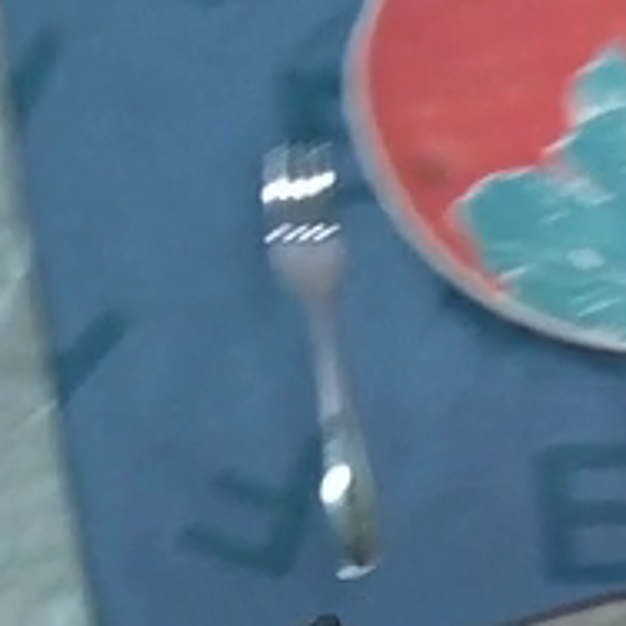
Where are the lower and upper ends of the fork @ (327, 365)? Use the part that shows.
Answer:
(365, 576) and (288, 144)
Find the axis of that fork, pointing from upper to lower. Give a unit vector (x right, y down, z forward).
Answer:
x=0.13, y=0.90, z=-0.42
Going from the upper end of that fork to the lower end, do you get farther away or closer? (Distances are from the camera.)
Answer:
Closer
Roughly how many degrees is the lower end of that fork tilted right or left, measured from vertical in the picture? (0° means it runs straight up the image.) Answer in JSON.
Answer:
{"direction": "right", "degrees": 10}
